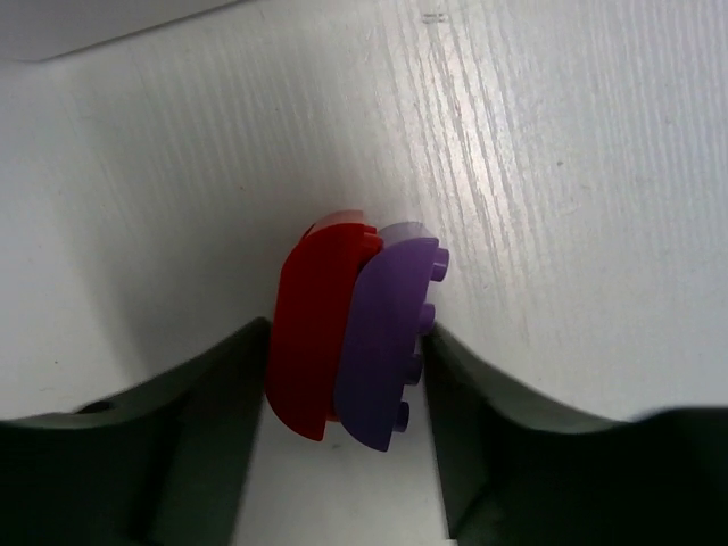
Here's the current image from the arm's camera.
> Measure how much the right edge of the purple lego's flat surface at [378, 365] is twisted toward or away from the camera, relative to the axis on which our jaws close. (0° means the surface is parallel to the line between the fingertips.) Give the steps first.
Normal (right, down, forward): (0.03, 0.24, -0.97)
Line between the fingertips: (1.00, 0.01, 0.00)
Result: Away by 2°.
